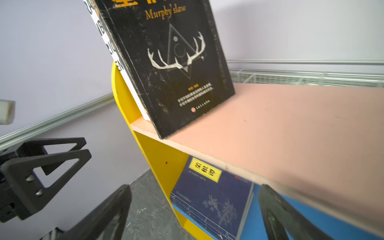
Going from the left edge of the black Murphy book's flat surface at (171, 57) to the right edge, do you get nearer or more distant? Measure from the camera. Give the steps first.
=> Normal (right, down, forward): (0.48, 0.13, -0.87)
Result: more distant
